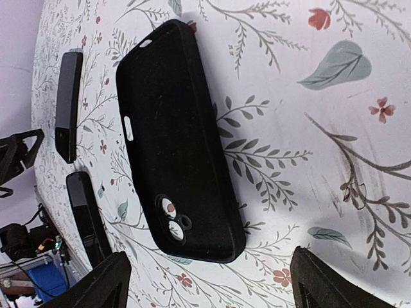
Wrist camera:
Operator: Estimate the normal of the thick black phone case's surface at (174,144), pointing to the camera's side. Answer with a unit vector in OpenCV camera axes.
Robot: [-0.63, 0.18, -0.75]
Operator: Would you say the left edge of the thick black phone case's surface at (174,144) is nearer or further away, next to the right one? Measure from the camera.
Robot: Further away
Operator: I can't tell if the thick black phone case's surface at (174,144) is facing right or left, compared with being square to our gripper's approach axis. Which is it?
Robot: Left
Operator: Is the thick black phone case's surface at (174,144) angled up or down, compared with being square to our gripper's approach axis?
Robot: Up
